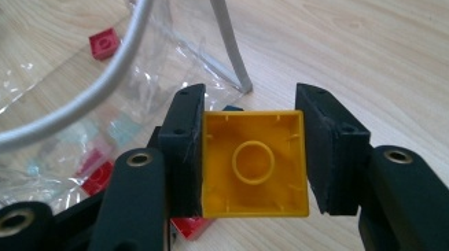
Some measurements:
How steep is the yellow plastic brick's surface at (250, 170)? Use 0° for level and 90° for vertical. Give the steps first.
Normal (right, down, forward): (-0.01, -0.10, -1.00)
Up: (-0.15, -0.39, -0.91)
Result: 20°.
